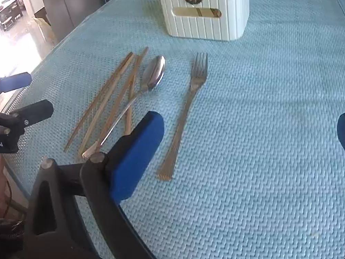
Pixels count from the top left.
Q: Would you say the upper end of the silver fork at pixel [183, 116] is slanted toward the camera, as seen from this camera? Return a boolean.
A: false
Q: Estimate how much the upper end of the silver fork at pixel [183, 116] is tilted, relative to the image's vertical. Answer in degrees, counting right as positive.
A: 18
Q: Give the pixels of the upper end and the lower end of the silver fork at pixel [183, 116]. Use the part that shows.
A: [206, 53] and [164, 180]
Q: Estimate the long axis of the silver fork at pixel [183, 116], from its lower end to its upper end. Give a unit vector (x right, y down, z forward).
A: [0.31, -0.84, 0.45]
